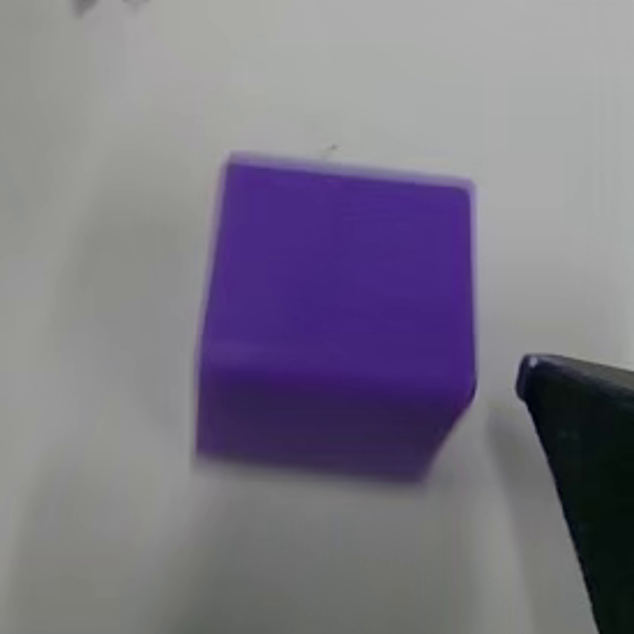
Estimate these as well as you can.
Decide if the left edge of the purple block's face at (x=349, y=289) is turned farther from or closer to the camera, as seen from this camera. Closer.
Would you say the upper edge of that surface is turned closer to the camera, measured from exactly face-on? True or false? False.
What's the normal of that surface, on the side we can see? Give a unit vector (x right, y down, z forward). x=0.14, y=-0.50, z=-0.85
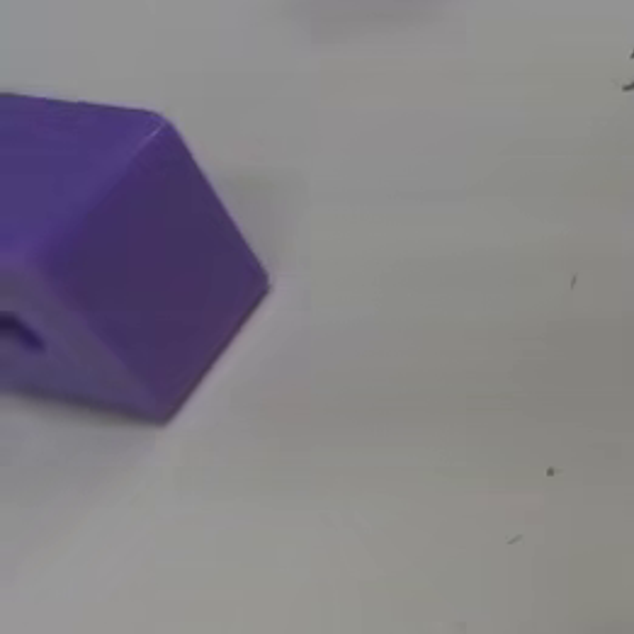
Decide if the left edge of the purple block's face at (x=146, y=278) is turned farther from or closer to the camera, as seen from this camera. Closer.
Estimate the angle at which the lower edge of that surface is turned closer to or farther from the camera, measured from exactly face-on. Farther by 6°.
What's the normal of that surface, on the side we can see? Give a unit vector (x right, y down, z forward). x=0.75, y=0.11, z=-0.65
